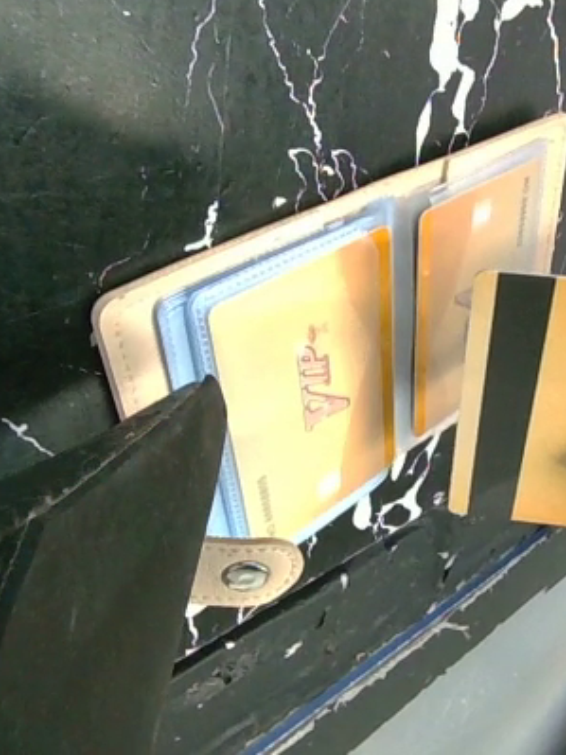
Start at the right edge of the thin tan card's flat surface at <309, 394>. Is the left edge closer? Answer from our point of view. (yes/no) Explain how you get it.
Normal (right, down, forward): x=0.61, y=0.45, z=-0.66
Result: Yes

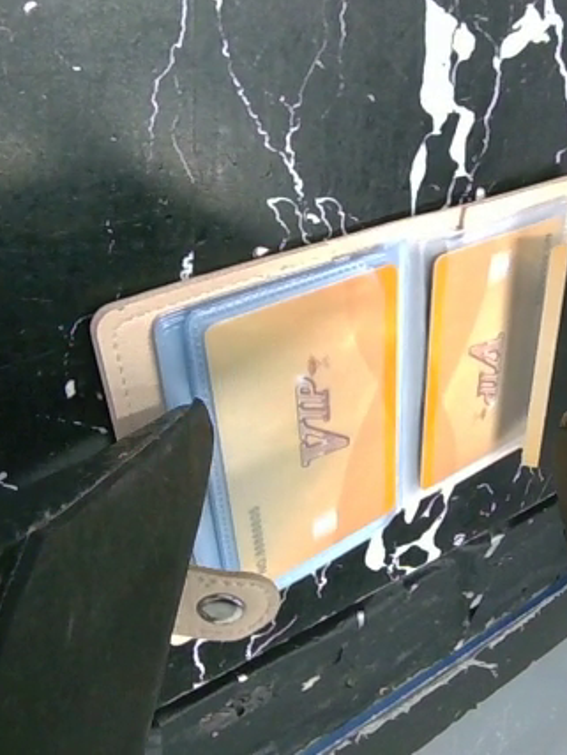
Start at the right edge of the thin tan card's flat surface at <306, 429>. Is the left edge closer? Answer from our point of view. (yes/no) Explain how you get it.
Normal (right, down, forward): x=0.51, y=0.43, z=-0.74
Result: Yes

